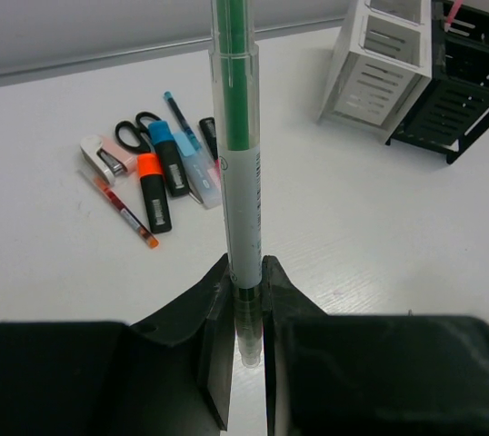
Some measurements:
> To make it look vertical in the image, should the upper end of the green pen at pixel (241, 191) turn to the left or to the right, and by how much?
Turn it right by 3 degrees.
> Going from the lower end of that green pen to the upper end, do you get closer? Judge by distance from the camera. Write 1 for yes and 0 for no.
1
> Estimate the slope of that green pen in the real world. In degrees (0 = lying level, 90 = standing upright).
65 degrees.
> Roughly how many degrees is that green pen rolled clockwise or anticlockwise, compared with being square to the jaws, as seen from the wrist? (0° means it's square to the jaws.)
0 degrees.
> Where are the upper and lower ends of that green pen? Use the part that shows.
(231, 0) and (250, 366)
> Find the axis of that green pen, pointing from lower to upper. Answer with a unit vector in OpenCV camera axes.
(-0.04, -0.79, -0.62)
